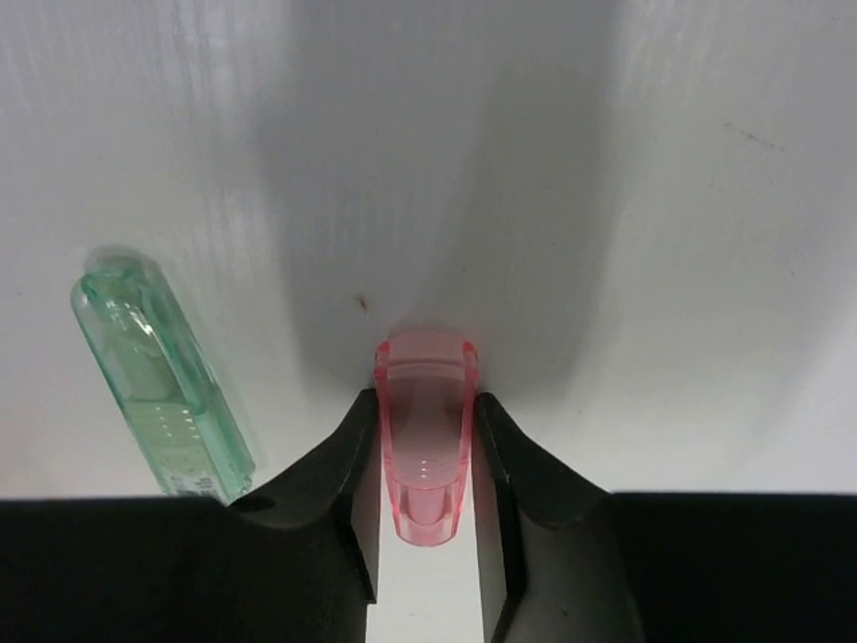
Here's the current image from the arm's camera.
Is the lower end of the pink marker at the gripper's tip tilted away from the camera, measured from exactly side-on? yes
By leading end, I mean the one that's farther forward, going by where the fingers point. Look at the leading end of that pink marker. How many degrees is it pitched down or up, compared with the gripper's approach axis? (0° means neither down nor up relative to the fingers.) 66 degrees up
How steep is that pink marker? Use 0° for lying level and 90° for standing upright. 11 degrees
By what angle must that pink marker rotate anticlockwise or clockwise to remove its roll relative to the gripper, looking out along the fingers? turn it 2 degrees clockwise
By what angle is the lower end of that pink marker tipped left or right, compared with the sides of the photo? 3 degrees right
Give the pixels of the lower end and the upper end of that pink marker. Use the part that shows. (432, 545) and (420, 331)
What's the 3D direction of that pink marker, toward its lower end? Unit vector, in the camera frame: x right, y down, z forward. [0.04, 0.91, 0.42]
